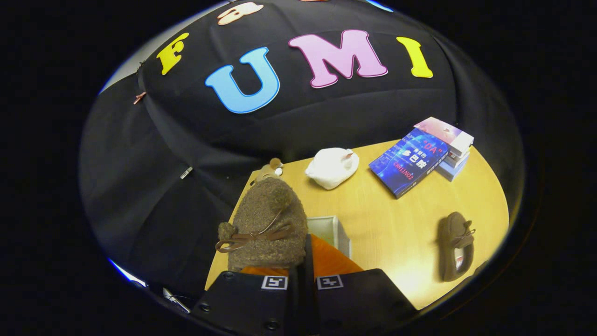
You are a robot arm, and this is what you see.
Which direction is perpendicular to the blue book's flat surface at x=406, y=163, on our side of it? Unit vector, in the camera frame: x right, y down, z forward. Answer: x=-0.61, y=-0.54, z=-0.58
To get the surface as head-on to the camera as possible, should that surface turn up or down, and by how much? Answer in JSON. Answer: {"turn": "down", "degrees": 35}
